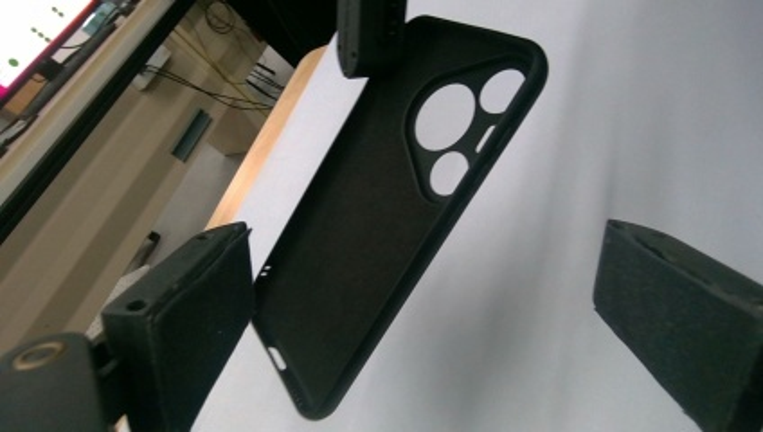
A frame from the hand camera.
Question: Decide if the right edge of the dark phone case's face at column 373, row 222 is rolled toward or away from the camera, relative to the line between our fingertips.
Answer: toward the camera

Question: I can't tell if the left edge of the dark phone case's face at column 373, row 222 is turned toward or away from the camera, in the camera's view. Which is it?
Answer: away from the camera

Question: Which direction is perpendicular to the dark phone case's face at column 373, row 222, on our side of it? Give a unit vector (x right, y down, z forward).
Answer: [-0.62, -0.30, -0.73]

